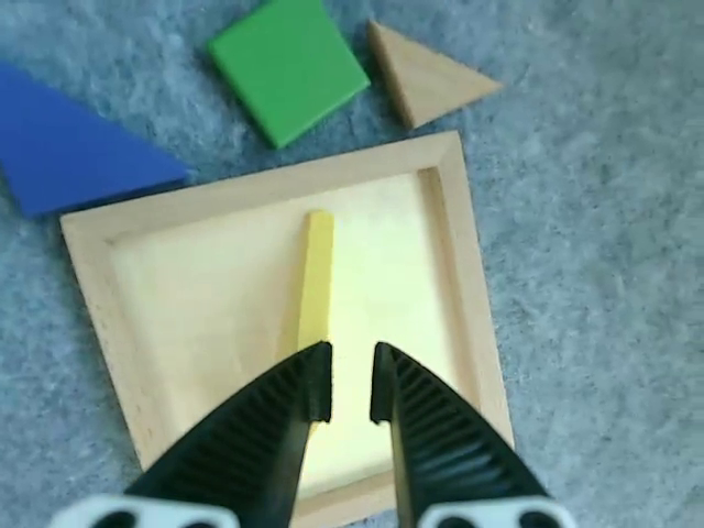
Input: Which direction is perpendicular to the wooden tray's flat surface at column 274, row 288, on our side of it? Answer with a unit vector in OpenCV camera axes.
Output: x=0.20, y=0.13, z=-0.97
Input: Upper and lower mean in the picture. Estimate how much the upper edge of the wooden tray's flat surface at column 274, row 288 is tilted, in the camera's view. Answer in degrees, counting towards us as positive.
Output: 10
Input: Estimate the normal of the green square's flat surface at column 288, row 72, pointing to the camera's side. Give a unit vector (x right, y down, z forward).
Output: x=0.21, y=0.16, z=-0.97
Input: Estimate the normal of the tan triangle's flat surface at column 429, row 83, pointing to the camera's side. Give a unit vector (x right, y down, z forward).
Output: x=0.23, y=0.16, z=-0.96
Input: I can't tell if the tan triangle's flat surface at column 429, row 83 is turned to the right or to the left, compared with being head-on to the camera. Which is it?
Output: right
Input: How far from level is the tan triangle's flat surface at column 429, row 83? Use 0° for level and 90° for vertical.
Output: 2°
